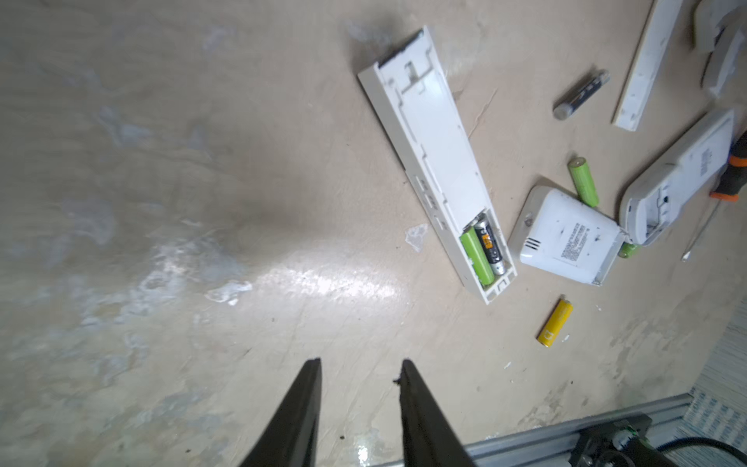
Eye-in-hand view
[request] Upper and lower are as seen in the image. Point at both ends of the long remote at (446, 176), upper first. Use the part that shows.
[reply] (390, 50) and (500, 300)
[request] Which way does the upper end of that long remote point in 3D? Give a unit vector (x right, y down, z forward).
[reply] x=-0.50, y=-0.71, z=-0.49
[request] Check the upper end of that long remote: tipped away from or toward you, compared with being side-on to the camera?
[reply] toward
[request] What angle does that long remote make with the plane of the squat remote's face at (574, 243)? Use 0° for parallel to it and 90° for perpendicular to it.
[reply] 2°
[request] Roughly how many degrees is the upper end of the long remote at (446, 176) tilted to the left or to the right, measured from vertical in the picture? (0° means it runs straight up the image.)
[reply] left by 24°
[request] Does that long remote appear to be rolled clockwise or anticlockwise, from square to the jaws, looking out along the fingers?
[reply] anticlockwise
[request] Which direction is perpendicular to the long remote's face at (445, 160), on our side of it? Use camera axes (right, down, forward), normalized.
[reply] x=0.37, y=0.33, z=-0.87
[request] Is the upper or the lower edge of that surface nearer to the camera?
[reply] upper
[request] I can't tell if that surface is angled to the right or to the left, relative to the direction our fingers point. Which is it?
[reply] right
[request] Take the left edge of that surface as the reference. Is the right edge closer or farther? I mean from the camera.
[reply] farther
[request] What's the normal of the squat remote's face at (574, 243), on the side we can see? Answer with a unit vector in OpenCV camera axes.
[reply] x=0.38, y=0.30, z=-0.88
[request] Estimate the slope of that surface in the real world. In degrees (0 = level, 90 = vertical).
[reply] 2°
